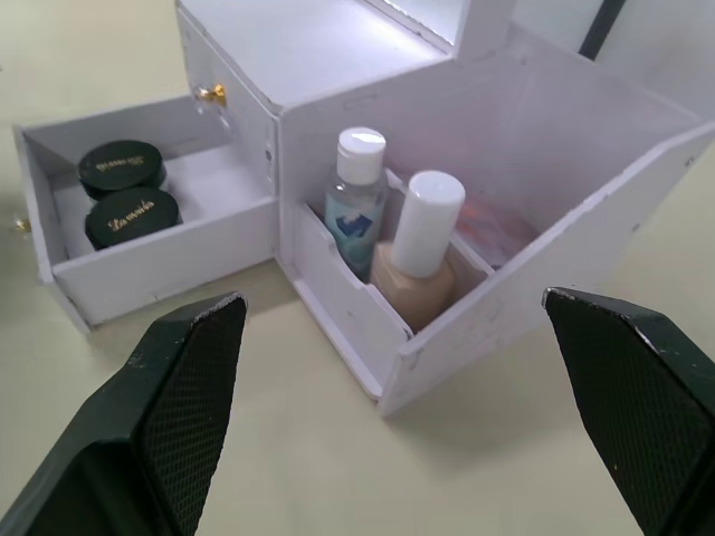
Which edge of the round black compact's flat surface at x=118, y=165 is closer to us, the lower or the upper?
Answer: Lower
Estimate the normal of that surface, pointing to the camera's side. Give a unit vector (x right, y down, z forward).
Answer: (0.11, -0.60, -0.79)
